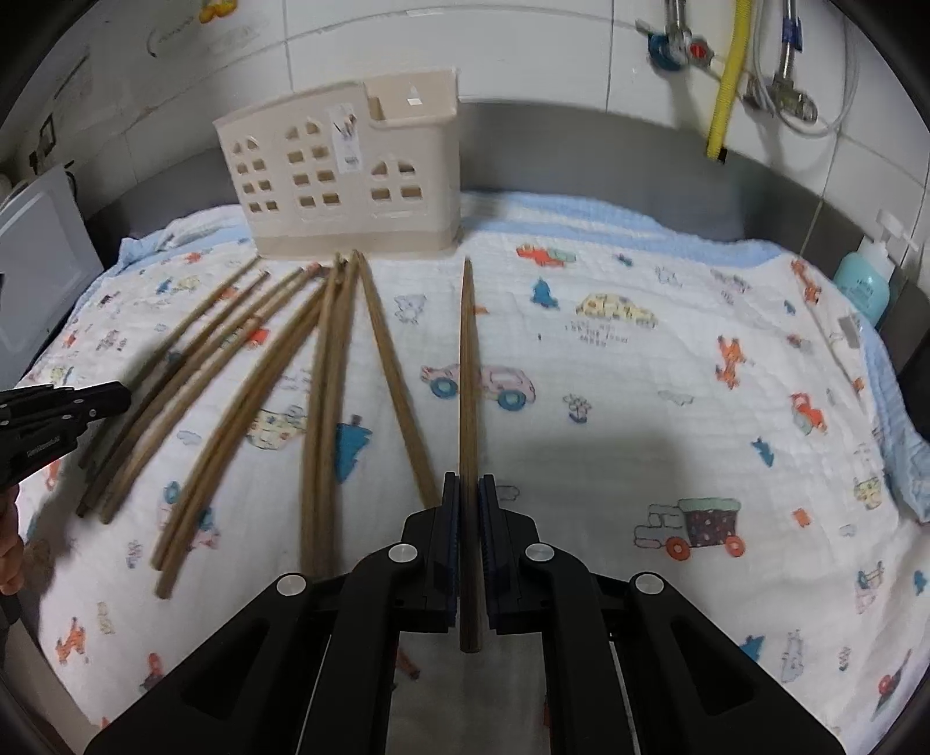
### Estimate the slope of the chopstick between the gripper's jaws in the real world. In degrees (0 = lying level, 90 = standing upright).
3 degrees

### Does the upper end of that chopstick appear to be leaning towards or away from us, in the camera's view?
Away

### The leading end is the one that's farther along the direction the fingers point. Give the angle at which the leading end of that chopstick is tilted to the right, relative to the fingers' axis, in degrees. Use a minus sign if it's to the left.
0

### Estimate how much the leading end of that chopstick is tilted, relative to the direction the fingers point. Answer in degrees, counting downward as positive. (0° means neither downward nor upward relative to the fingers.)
-33

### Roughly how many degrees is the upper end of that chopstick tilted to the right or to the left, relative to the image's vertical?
1 degree left

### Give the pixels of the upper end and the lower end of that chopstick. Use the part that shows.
(466,257) and (471,652)

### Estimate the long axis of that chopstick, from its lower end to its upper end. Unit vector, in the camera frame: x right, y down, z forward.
[0.00, -0.71, 0.70]

